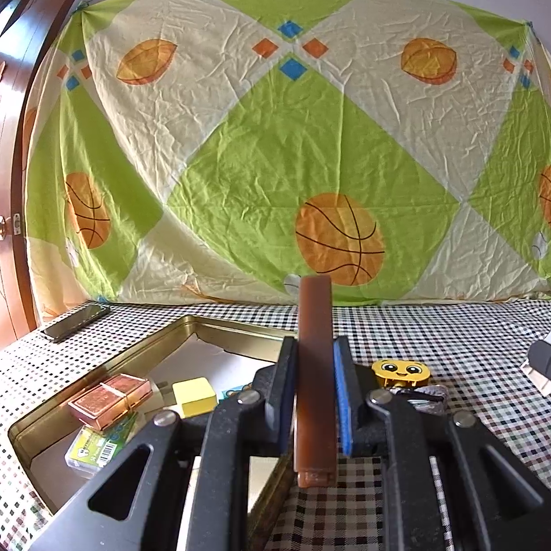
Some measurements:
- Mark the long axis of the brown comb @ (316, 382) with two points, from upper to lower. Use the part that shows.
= (315, 275) and (316, 487)
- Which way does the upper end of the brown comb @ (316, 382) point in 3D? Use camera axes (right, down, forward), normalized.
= x=0.09, y=-0.76, z=0.64
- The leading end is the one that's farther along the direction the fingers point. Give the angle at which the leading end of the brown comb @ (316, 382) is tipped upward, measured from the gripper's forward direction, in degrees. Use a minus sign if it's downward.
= 34
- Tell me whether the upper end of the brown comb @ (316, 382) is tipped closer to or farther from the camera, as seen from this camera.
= Farther from the camera.
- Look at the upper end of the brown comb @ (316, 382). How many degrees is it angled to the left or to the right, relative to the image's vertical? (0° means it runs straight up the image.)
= 0°.
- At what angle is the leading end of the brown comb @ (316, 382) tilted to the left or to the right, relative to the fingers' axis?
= 0°.
